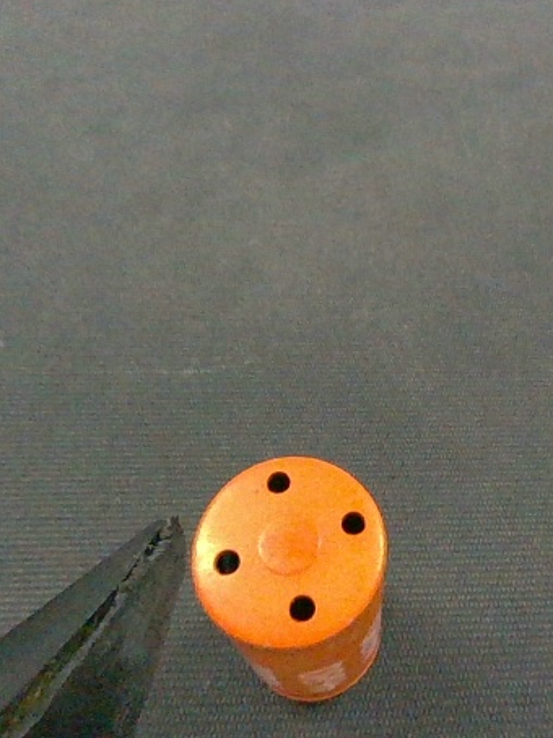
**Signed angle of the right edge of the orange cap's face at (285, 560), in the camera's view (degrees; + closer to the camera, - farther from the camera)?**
8

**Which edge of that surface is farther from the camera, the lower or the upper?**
The upper edge.

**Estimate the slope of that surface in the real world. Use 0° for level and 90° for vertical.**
7°.

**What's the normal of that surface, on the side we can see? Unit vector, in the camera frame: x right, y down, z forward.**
[-0.14, -0.52, -0.84]

